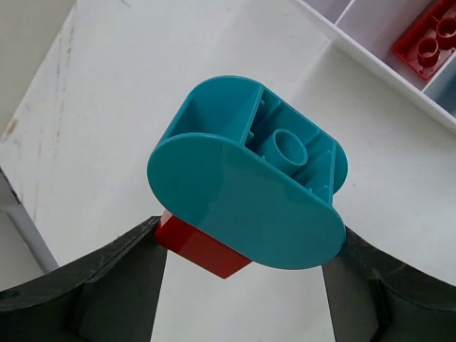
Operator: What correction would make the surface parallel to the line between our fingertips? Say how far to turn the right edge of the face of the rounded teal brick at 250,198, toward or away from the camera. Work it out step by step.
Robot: Normal (right, down, forward): [-0.26, 0.66, -0.71]
Line between the fingertips: [1.00, -0.01, -0.08]
Result: turn it 12 deg away from the camera
